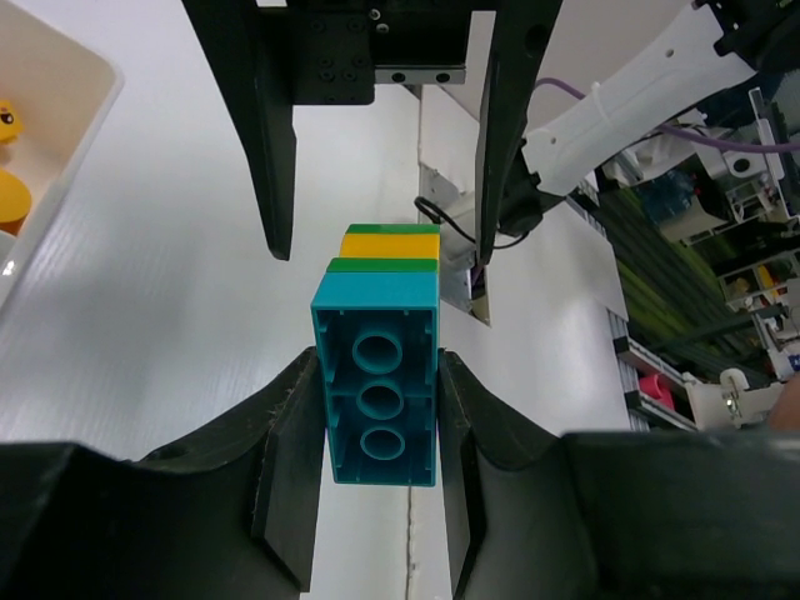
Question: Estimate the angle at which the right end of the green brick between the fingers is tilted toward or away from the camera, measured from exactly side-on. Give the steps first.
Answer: Ends: right (438, 265); left (328, 265)
Axis, left to right (right, down, forward): x=1.00, y=0.00, z=-0.04
Result: toward the camera by 4°

